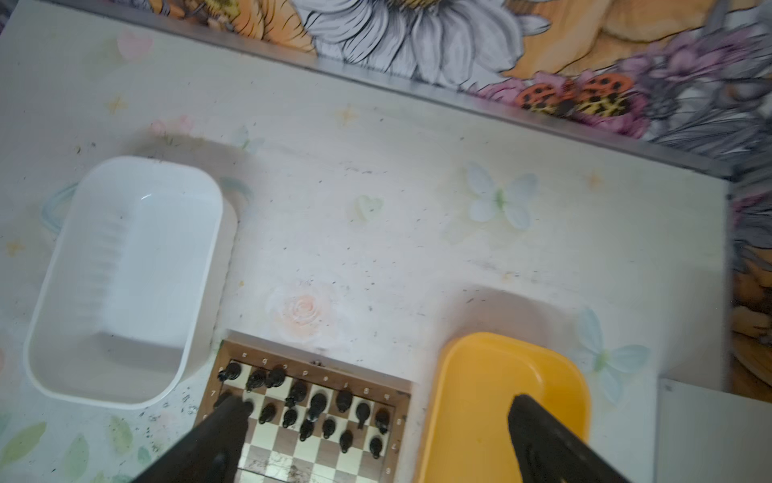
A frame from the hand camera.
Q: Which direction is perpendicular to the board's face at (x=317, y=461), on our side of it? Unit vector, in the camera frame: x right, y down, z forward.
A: (0.07, -0.22, -0.97)
